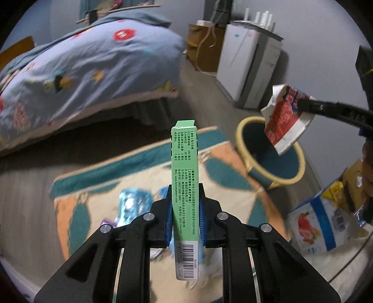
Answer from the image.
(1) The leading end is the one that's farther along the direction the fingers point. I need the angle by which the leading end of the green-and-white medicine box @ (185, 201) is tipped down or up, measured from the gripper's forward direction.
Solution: Up by 64 deg.
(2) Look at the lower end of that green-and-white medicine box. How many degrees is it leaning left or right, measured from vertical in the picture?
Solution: Right by 1 deg.
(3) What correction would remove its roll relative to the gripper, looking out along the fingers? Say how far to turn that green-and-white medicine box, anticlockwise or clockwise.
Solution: Turn it clockwise by 1 deg.
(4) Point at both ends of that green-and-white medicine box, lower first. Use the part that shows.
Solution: (187, 280) and (184, 120)
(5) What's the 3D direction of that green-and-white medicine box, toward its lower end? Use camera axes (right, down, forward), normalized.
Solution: (0.02, 0.98, -0.20)
